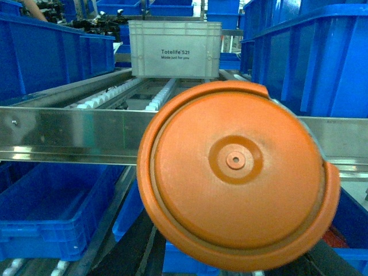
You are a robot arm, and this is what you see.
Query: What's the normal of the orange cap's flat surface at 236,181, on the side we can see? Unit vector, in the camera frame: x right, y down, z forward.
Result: x=0.00, y=-0.06, z=-1.00
